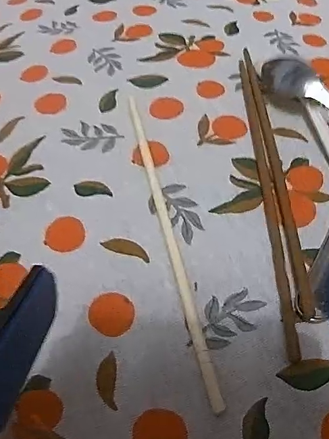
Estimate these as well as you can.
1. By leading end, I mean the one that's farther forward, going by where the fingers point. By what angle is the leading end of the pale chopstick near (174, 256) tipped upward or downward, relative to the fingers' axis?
35 deg up
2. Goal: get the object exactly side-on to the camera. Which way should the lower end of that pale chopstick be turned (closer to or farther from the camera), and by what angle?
Turn it 31 deg farther from the camera
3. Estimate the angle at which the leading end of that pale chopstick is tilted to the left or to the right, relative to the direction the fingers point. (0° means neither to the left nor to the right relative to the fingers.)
18 deg left
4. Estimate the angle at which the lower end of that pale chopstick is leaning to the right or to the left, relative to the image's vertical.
16 deg right
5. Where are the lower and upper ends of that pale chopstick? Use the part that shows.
(221, 413) and (131, 96)
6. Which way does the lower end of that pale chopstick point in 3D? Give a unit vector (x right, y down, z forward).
(0.23, 0.82, -0.52)
